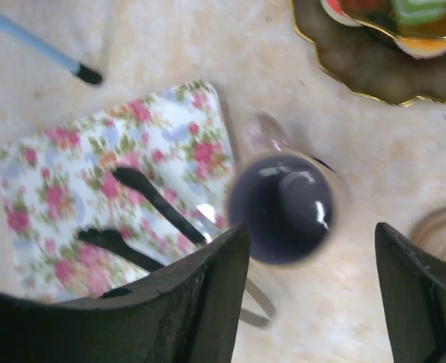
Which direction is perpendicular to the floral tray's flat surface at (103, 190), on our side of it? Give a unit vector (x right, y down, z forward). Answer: x=-0.43, y=-0.04, z=-0.90
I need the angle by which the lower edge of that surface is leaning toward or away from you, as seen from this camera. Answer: Toward by 1 degree
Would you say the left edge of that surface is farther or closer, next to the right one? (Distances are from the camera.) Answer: Farther
